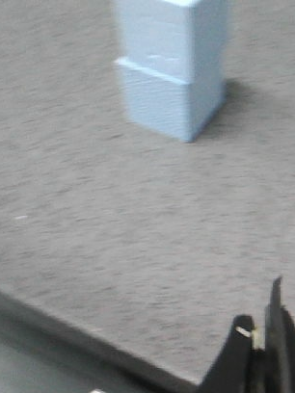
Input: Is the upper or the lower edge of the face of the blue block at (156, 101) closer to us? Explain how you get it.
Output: Normal (right, down, forward): [-0.53, 0.69, -0.49]
Result: the upper edge
